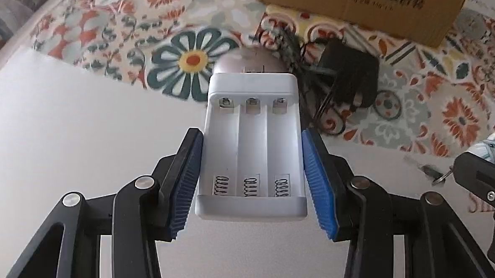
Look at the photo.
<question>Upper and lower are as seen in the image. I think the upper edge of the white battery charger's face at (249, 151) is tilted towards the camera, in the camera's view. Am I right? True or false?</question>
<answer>false</answer>
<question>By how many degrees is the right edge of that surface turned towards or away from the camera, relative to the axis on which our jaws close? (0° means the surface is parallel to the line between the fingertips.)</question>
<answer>1 degree away</answer>
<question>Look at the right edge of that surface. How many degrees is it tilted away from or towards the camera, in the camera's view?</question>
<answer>1 degree away</answer>
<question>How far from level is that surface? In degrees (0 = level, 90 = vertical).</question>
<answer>5 degrees</answer>
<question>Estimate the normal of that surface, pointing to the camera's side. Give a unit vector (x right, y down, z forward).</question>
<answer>[0.01, -0.35, -0.94]</answer>
